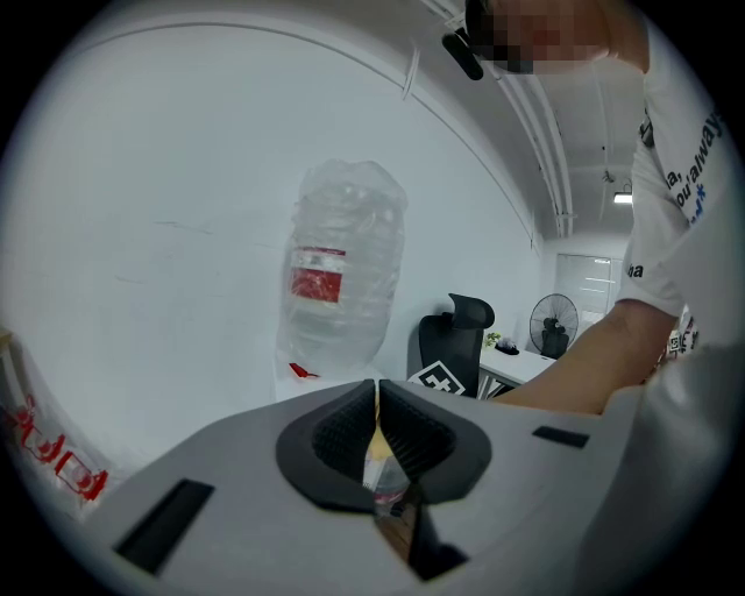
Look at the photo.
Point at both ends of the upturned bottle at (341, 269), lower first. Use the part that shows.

(324, 377) and (364, 159)

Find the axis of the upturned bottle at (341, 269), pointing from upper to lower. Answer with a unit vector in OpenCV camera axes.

[-0.19, 0.97, 0.12]

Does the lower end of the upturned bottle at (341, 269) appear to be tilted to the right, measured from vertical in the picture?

No

